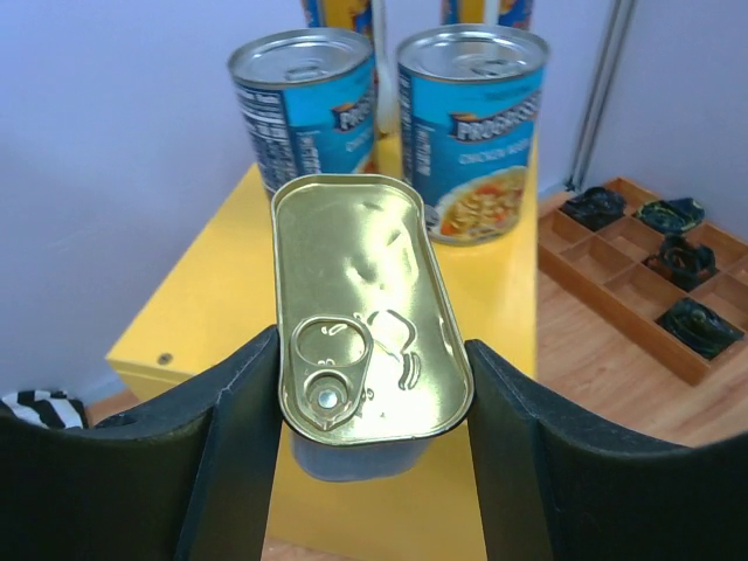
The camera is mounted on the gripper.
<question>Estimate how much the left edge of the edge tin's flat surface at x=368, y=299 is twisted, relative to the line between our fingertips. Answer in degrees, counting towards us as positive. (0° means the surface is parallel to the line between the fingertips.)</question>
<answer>3</answer>
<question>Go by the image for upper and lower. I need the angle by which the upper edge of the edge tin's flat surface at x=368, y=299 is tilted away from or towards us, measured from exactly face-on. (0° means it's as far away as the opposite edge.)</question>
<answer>away from us by 36°</answer>
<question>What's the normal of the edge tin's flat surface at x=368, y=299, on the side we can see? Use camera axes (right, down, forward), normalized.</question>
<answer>x=0.06, y=-0.62, z=-0.79</answer>
